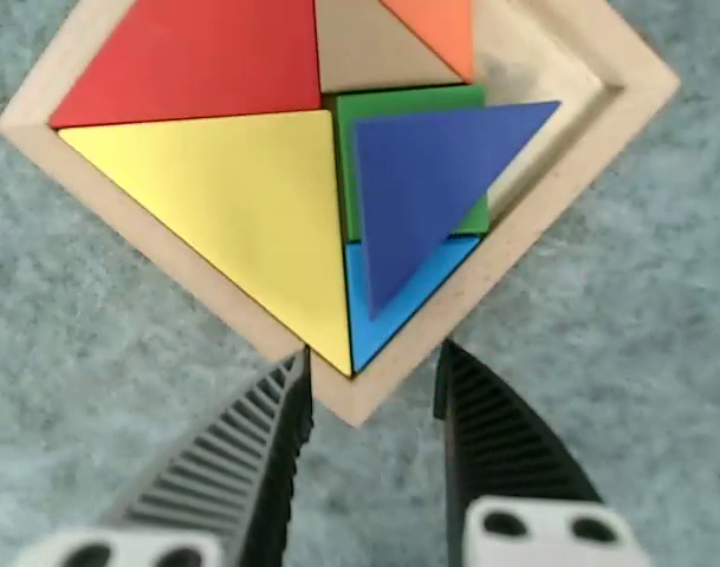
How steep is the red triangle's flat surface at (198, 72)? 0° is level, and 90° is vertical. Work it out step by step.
Normal (right, down, forward): x=-0.02, y=0.27, z=-0.96
Up: x=-0.04, y=0.31, z=-0.95
Result: 3°

